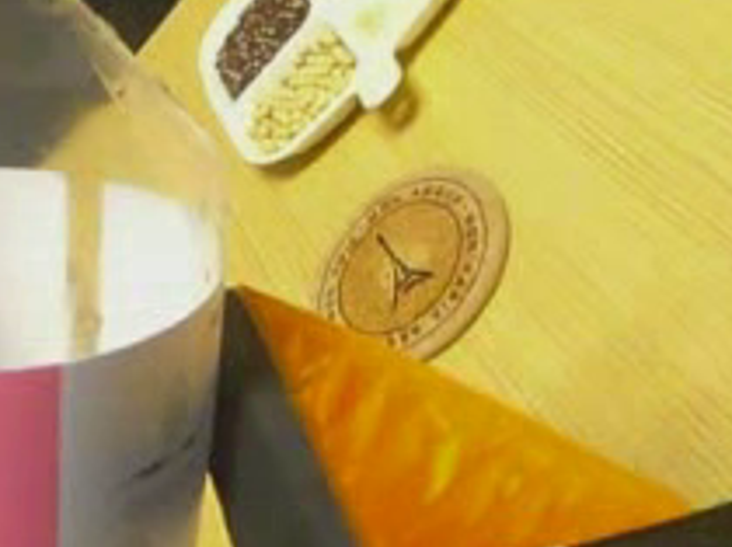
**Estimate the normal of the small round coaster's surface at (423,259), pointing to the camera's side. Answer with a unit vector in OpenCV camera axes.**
[-0.59, -0.39, -0.71]

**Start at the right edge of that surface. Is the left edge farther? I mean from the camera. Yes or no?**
Yes.

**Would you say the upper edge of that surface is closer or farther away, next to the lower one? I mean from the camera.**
Farther away.

